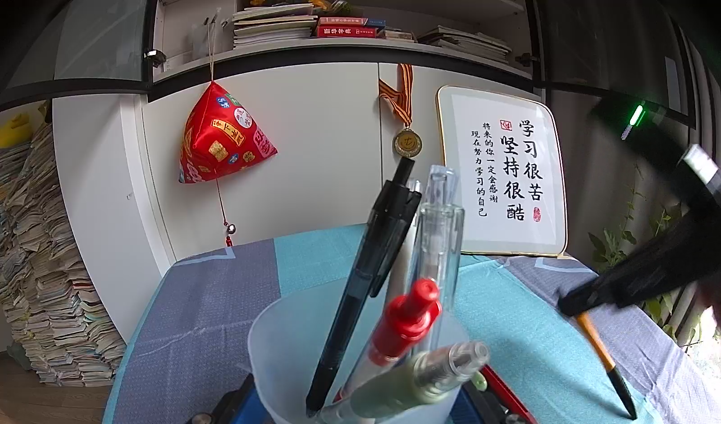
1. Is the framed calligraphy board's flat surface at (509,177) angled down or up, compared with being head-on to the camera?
up
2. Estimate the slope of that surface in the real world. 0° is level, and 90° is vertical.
65 degrees
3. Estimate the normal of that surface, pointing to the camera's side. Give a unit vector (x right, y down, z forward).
(-0.05, -0.12, -0.99)
